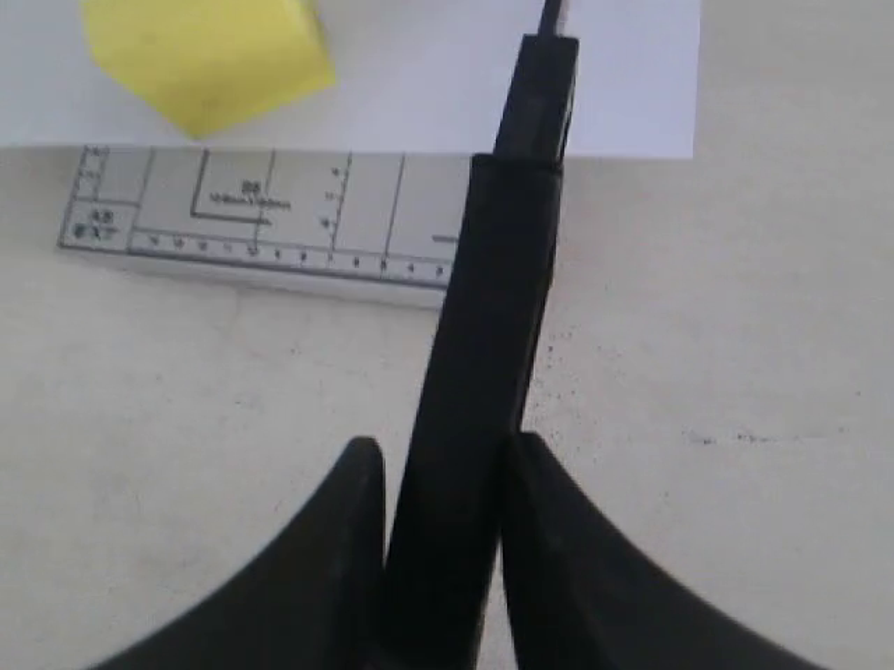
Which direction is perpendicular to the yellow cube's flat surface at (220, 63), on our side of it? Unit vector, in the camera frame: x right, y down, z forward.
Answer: x=0.32, y=0.93, z=-0.19
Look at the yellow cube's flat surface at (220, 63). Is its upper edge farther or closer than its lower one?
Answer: closer
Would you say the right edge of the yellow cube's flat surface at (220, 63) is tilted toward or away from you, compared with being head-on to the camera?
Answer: away from me
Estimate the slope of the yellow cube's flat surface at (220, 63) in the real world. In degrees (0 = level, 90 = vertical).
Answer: 88°
